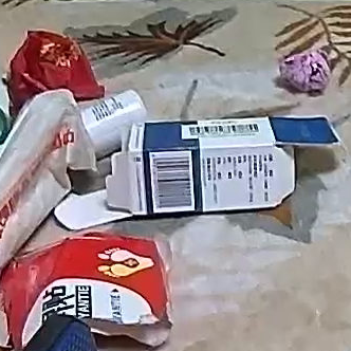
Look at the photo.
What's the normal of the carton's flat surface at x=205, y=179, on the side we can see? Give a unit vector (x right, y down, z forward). x=0.00, y=0.26, z=-0.96
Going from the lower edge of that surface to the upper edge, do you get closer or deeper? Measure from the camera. closer
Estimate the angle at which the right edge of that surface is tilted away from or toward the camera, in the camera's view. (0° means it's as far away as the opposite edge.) 3° away from the camera
